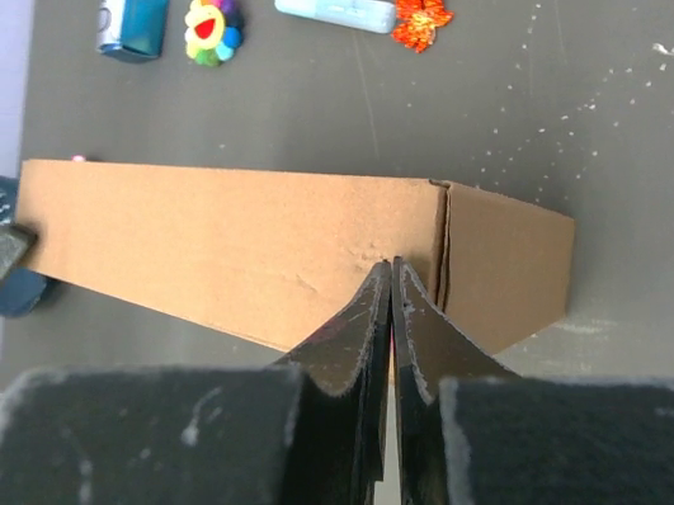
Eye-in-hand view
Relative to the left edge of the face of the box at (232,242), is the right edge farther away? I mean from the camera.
No
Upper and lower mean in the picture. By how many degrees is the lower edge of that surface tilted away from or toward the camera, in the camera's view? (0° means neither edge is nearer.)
Toward the camera by 5 deg
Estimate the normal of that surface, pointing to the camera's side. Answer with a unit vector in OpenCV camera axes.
(-0.61, -0.03, -0.79)
